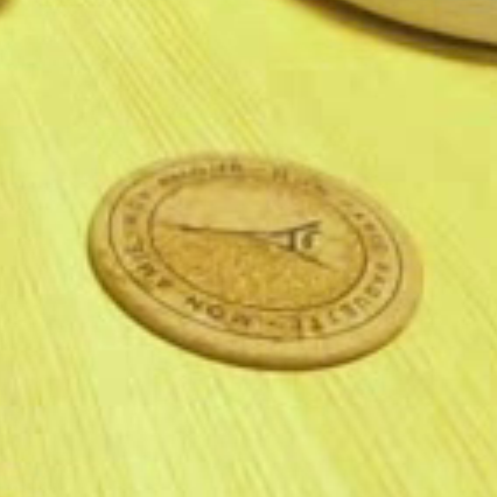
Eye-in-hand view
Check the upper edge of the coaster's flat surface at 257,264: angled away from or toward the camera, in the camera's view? away from the camera
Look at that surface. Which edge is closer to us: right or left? the left edge
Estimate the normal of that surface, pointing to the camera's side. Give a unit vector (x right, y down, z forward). x=0.25, y=-0.74, z=-0.62
